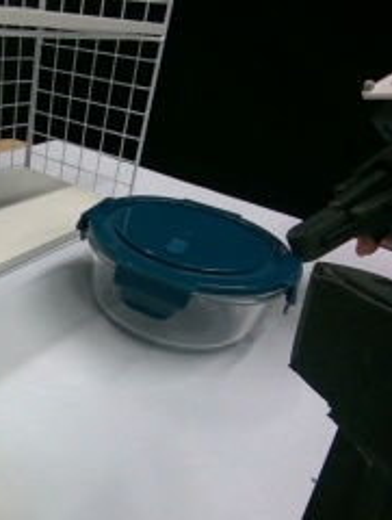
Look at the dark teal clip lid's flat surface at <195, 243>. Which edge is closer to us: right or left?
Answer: Left
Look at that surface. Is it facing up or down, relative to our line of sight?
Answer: Up
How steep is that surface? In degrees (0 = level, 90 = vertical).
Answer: 1 deg
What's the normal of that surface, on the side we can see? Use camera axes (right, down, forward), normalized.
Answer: x=0.28, y=-0.85, z=-0.45
